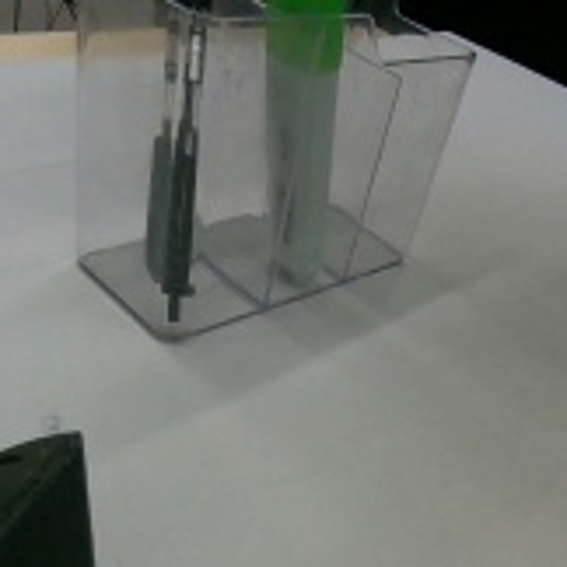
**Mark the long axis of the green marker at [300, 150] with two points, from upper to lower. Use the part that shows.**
[302, 0] and [298, 285]

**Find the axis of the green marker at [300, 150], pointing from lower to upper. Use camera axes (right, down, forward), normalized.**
(0.00, -0.73, -0.68)

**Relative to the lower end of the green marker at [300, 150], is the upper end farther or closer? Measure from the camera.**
Closer

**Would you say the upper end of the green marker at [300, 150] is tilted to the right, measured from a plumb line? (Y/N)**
N

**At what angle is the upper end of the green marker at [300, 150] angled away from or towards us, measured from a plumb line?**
Towards by 12°

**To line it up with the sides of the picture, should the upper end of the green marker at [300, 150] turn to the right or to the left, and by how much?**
Turn it left by 1°

